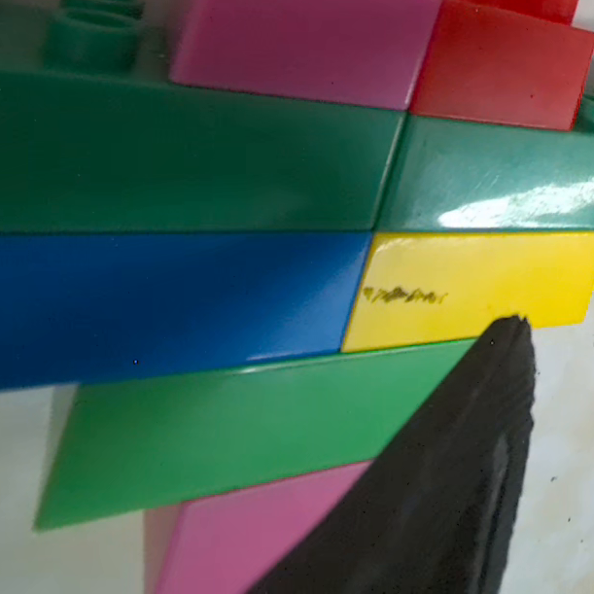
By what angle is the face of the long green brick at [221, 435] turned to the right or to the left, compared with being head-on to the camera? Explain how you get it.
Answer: Normal (right, down, forward): x=0.22, y=0.47, z=-0.86
Result: 13° right
